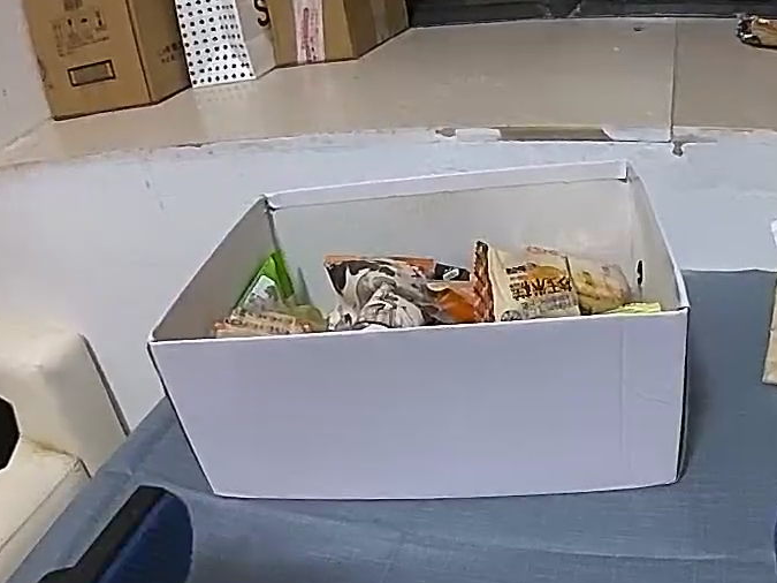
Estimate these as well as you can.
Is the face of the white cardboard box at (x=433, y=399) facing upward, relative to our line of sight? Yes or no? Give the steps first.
Normal (right, down, forward): (-0.16, 0.52, -0.84)
Result: No.
